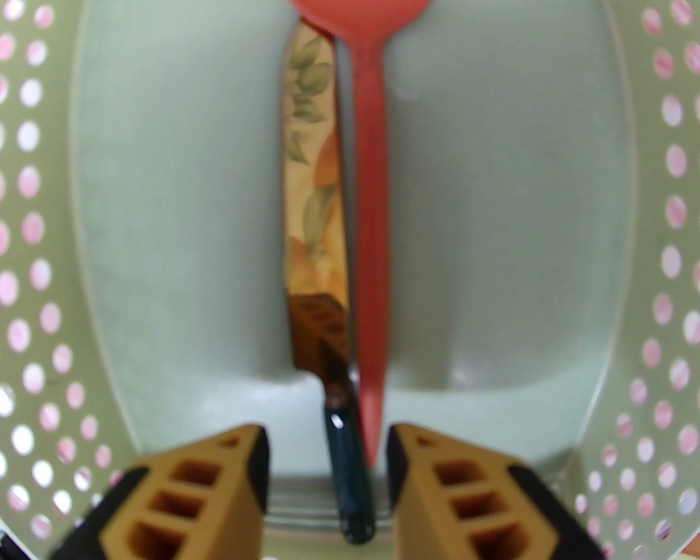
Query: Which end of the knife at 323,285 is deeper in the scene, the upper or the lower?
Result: lower
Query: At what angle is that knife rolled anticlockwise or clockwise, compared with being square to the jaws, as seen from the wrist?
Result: anticlockwise by 6°
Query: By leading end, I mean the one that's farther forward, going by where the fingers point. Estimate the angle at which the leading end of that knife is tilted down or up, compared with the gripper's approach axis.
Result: up by 74°
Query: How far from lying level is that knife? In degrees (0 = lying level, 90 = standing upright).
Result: 3°
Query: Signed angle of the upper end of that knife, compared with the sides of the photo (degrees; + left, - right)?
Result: 7
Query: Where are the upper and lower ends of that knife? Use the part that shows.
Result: 293,21 and 356,544
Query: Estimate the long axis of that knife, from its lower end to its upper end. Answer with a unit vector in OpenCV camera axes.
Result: (-0.10, -0.97, -0.24)
